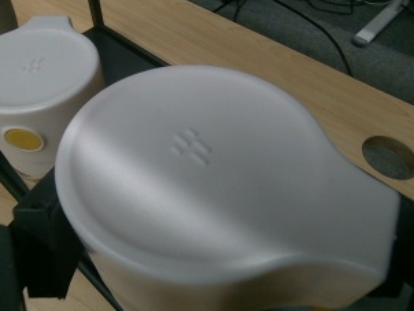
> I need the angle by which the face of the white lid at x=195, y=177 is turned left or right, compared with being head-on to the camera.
Right by 4°.
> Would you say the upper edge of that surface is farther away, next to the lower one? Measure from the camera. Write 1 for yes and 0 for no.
1
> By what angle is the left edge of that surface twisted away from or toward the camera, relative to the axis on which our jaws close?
Away from the camera by 1°.
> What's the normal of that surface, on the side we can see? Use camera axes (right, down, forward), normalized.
[0.09, -0.56, -0.82]
